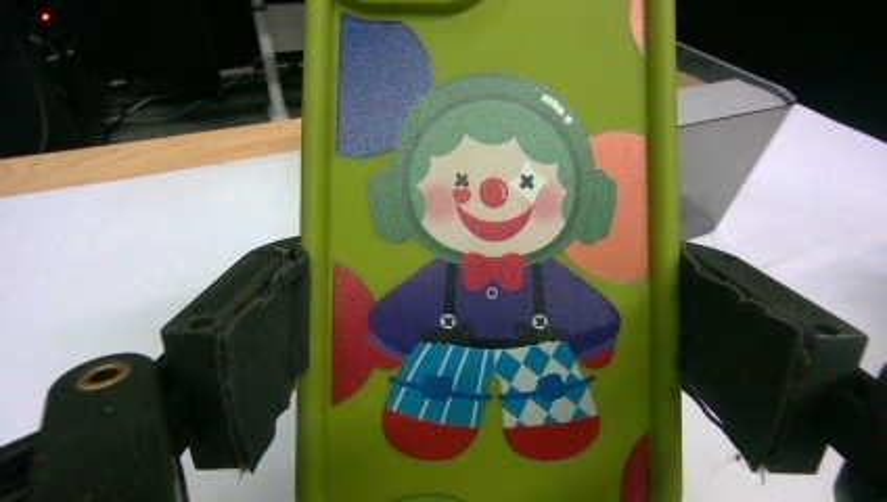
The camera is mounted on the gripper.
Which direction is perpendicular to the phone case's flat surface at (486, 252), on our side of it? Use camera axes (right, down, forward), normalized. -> (-0.03, -0.08, -1.00)
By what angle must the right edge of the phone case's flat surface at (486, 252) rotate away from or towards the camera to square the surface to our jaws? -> turn it 2 degrees away from the camera
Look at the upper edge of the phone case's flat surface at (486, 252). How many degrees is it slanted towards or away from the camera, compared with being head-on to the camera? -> 5 degrees away
